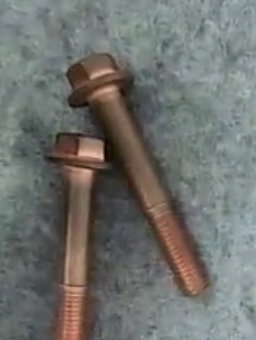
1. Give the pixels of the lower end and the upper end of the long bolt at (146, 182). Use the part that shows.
(200, 294) and (87, 57)
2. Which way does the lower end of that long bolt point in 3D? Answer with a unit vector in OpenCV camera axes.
x=0.41, y=0.91, z=-0.08
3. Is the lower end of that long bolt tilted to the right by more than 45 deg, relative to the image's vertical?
no
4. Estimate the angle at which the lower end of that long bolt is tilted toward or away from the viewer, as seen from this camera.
toward the viewer by 4 deg
